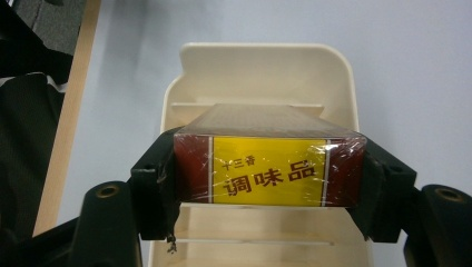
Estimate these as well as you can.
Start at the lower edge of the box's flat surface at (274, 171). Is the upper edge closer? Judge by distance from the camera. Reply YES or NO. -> YES
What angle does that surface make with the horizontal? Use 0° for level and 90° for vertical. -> 22°
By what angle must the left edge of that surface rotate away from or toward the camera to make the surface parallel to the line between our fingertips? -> 0°
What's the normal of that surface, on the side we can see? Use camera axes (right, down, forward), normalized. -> (0.00, 0.14, -0.99)
